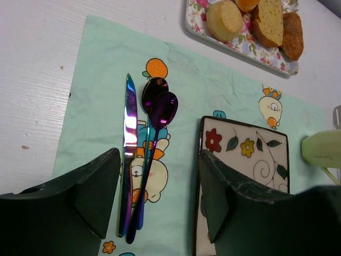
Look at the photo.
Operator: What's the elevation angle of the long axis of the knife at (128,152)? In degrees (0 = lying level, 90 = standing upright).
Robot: 1 degree
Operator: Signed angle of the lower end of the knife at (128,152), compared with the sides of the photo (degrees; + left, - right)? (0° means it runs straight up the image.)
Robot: 3
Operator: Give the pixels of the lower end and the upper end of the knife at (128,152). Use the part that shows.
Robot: (124,236) and (133,74)
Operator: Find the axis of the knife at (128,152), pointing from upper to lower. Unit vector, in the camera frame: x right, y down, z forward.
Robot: [-0.02, 0.99, -0.15]
